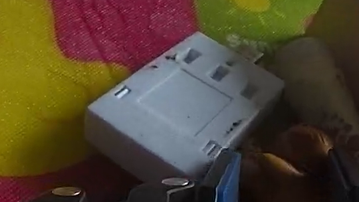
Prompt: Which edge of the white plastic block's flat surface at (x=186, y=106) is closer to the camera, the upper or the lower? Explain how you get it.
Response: Normal (right, down, forward): x=0.21, y=-0.73, z=-0.65
Result: lower

